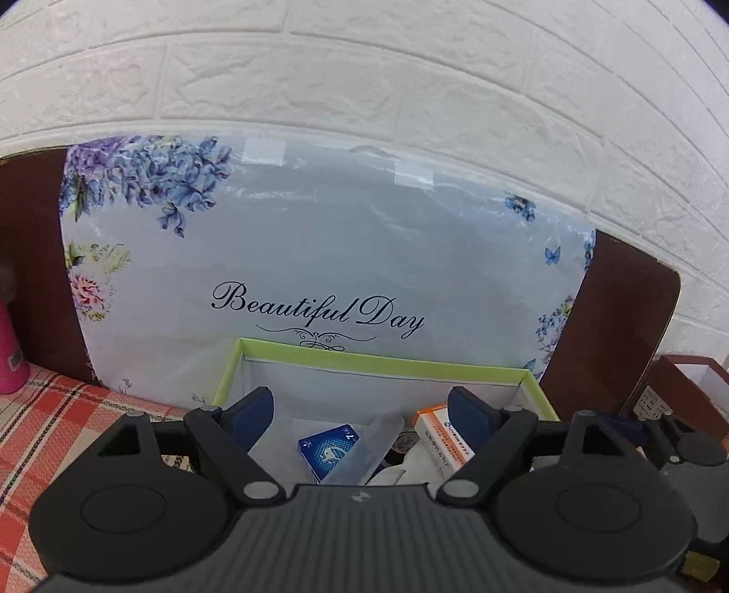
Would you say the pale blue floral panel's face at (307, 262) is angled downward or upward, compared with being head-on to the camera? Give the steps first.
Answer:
Normal (right, down, forward): x=0.09, y=0.42, z=-0.90
Result: Down
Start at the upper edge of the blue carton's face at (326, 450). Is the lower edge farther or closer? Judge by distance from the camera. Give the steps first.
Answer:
Normal (right, down, forward): x=0.17, y=-0.87, z=-0.46
Result: Closer
